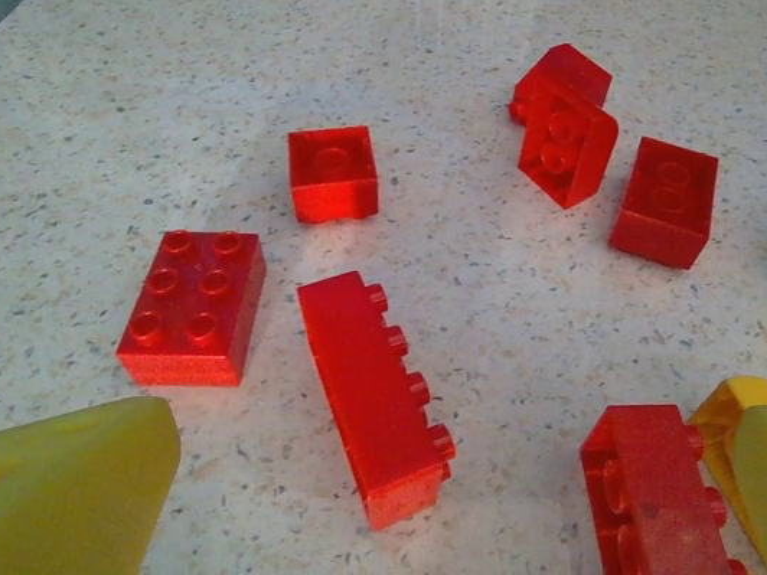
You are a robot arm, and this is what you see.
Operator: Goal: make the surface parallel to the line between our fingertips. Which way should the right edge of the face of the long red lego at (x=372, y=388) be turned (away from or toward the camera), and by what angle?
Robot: turn it toward the camera by 2°
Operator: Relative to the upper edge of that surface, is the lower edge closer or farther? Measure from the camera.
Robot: closer
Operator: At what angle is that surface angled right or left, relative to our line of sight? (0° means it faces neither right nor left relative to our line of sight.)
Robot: left by 5°
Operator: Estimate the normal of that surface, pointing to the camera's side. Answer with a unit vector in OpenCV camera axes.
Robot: [-0.07, -0.57, -0.82]
